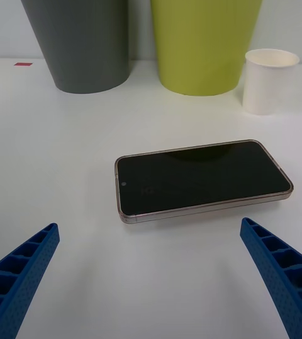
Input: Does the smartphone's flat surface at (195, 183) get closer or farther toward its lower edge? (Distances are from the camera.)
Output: closer
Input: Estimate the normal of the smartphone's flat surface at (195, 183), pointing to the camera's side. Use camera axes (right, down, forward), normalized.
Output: (-0.03, -0.71, -0.71)
